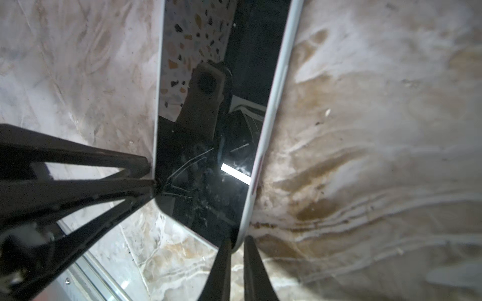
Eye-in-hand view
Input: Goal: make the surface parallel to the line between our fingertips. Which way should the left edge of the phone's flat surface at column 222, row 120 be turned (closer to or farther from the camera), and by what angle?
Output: Turn it 26° closer to the camera
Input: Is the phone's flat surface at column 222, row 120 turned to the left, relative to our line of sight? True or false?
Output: True
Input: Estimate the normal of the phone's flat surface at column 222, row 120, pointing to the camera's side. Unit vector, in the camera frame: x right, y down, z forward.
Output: (-0.42, 0.15, -0.90)
